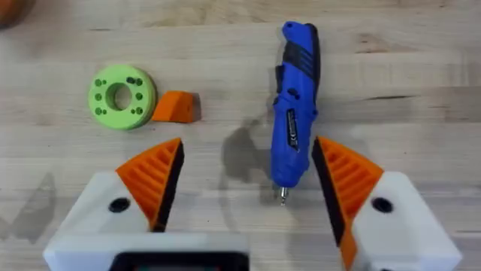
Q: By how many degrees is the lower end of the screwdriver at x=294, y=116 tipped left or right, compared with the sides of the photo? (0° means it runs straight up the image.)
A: 7 deg left
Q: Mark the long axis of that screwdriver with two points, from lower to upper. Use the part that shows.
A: x=282, y=205 and x=306, y=22
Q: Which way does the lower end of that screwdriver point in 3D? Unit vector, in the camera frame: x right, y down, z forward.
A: x=-0.13, y=0.99, z=-0.01
